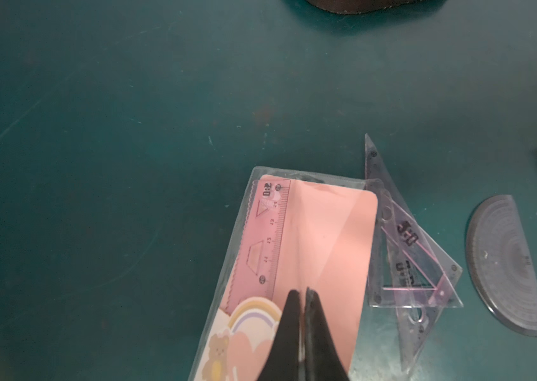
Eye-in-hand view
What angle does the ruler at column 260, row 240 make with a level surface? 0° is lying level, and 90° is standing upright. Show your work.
Ends: upper column 272, row 175; lower column 246, row 317
Axis, lower to upper (right, down, forward): x=0.17, y=-0.91, z=0.37
Up: x=0.01, y=-0.23, z=-0.97
Result: 9 deg
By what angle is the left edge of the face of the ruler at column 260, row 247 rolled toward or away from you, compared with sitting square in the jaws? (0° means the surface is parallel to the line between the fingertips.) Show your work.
Normal (right, down, forward): x=-0.50, y=-0.41, z=-0.77
Line between the fingertips: x=0.99, y=0.00, z=-0.16
Result: 22 deg away
